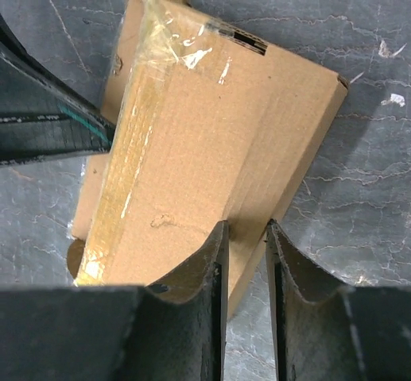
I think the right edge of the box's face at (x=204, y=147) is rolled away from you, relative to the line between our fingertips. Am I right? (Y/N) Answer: N
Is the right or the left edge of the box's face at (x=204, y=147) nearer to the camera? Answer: right
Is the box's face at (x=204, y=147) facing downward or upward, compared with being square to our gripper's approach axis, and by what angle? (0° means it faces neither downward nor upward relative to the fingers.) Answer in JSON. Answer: {"direction": "up", "degrees": 36}
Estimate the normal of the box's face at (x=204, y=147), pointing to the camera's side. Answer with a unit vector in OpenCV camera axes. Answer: (-0.36, 0.25, -0.90)
